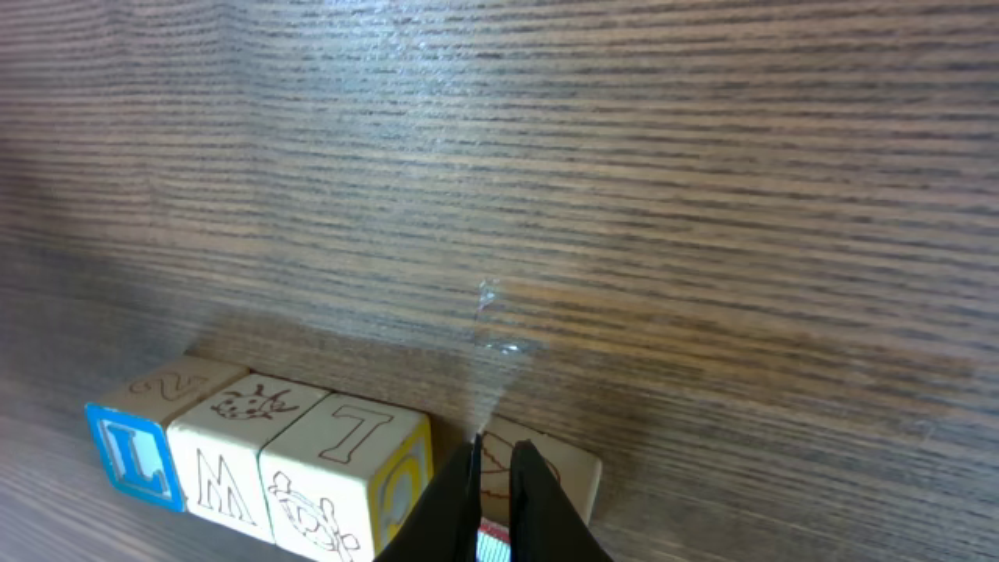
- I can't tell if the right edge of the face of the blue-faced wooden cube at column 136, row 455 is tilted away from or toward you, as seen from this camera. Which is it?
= Toward me
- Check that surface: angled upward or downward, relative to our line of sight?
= Downward
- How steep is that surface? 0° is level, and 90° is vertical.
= 2 degrees
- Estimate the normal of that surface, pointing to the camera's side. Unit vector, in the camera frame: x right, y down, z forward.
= [-0.33, 0.30, -0.89]
